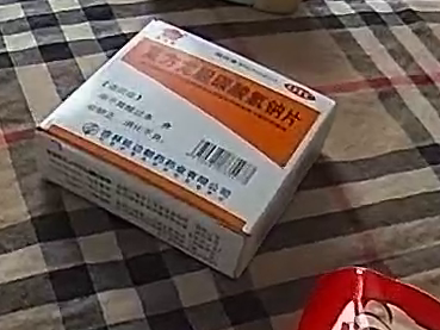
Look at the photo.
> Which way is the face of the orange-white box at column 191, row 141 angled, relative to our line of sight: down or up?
Up
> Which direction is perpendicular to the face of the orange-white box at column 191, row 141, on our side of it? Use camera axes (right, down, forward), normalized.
[0.17, -0.67, -0.72]
